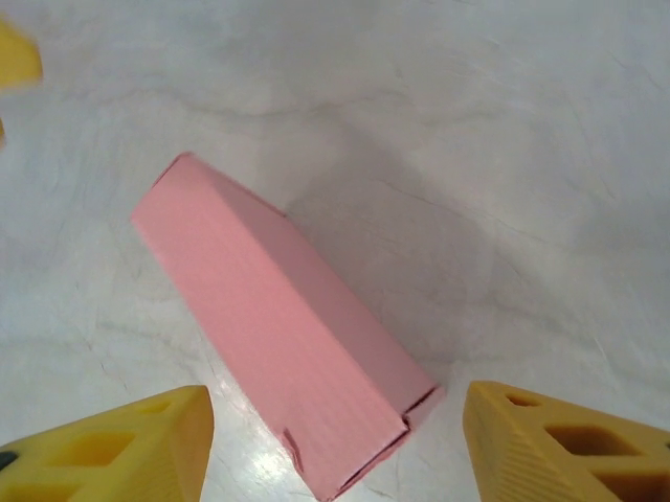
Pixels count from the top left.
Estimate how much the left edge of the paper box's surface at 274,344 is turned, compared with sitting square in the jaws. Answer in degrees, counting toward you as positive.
-19

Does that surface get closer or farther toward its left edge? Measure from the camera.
farther

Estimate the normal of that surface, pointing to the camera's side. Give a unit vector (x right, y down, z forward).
[-0.33, -0.21, -0.92]

